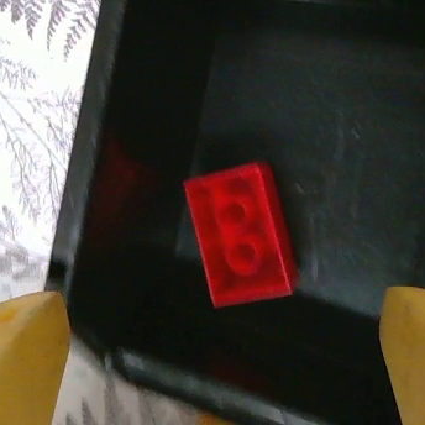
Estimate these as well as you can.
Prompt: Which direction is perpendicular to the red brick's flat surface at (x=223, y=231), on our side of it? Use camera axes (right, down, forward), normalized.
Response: [-0.32, 0.16, -0.93]

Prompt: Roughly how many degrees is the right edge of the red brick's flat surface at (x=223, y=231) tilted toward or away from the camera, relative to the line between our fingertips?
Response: 18 deg toward

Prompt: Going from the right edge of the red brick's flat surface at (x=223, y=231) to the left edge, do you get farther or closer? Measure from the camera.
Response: Farther

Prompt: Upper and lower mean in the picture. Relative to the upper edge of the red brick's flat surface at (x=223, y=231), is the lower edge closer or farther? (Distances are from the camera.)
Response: Farther

